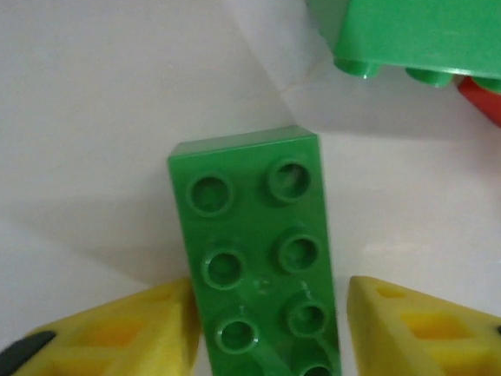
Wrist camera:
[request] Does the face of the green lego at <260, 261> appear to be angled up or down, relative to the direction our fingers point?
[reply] Up
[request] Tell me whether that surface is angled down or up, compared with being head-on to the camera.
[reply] Down
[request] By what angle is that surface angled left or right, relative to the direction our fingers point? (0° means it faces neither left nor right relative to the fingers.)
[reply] 7° right
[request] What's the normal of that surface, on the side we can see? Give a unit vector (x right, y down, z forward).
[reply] [0.06, 0.28, -0.96]
